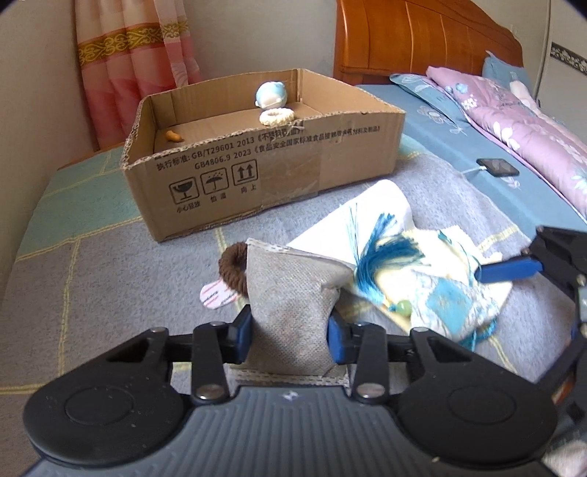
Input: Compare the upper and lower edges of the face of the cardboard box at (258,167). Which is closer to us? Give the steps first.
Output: Normal (right, down, forward): [0.42, 0.66, -0.62]
Result: upper
